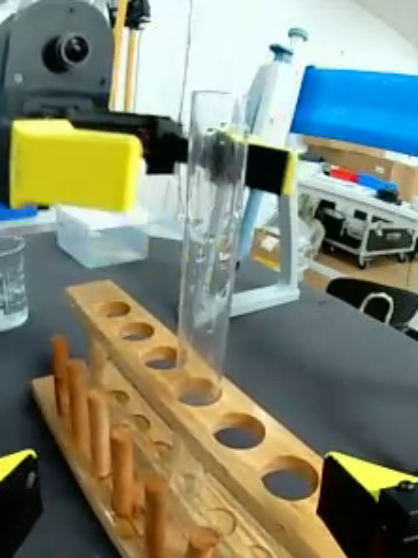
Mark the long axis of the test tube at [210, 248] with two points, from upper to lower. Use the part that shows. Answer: [223, 93] and [195, 404]
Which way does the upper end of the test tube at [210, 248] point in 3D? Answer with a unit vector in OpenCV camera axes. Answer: [0.09, -0.94, -0.34]
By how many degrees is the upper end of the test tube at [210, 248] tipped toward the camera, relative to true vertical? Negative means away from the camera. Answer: -1
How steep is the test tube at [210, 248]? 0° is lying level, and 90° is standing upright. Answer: 88 degrees
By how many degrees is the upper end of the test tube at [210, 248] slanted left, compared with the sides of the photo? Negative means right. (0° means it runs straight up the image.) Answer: -5
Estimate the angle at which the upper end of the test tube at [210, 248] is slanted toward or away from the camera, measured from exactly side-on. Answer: 18 degrees toward the camera
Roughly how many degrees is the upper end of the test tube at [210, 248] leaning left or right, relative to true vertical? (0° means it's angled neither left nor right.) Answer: 1 degree left
